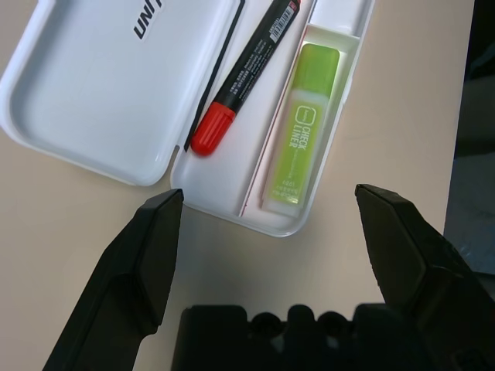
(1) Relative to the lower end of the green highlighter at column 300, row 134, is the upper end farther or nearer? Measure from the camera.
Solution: farther
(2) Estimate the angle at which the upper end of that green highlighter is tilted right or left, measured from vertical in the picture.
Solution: 14° right
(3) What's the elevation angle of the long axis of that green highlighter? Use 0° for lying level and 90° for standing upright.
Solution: 0°
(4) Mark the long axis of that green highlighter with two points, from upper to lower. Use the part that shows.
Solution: column 323, row 46 and column 280, row 213
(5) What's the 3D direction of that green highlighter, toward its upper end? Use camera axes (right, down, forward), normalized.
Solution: x=0.26, y=-0.95, z=0.17
